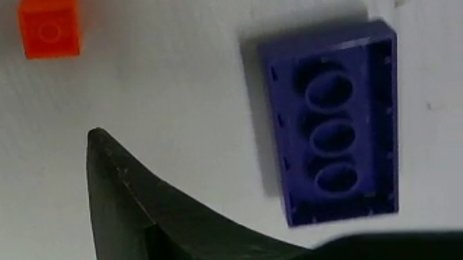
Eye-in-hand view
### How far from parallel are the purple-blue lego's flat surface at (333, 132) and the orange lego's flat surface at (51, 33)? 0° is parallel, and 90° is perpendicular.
3 degrees

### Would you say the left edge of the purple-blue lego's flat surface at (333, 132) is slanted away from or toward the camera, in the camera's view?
Toward

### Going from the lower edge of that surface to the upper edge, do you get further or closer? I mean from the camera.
Closer

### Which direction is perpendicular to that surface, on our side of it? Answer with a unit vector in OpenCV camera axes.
(0.17, 0.58, -0.80)

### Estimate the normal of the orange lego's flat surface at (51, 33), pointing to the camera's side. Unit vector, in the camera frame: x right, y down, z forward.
(0.16, 0.55, -0.82)

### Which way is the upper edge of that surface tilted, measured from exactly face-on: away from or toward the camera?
Toward

